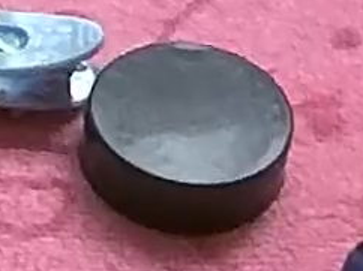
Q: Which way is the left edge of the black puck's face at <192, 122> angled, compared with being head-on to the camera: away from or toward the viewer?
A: toward
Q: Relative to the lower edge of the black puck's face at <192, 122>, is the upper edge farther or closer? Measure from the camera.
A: farther
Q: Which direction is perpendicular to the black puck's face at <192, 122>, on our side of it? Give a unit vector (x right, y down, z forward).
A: (0.15, -0.69, -0.71)
